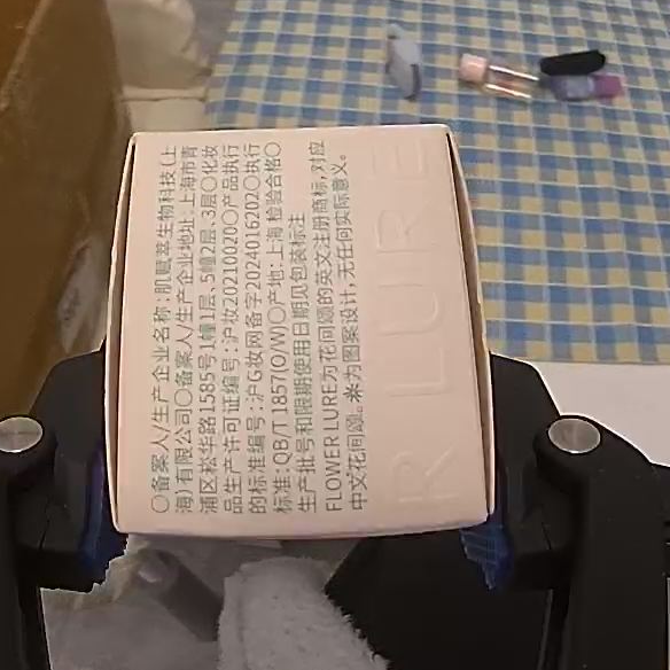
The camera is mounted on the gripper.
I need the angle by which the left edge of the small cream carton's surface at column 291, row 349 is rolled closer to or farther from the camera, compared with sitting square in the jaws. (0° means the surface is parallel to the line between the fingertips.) Farther from the camera by 3°.
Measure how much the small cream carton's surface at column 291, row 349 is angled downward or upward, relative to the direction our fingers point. Upward by 44°.
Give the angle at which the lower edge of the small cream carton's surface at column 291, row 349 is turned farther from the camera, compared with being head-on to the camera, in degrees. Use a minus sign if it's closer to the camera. -11
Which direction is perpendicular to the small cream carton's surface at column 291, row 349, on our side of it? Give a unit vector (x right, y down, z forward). (0.03, -0.21, -0.98)
